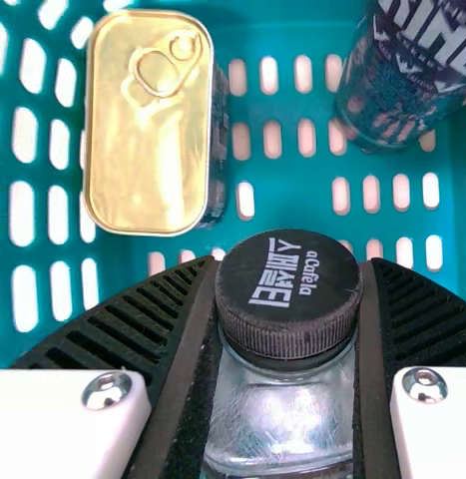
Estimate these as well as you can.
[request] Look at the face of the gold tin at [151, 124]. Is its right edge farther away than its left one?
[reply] nope
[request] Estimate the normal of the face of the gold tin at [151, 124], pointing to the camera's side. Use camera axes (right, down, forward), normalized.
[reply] (-0.16, 0.03, -0.99)
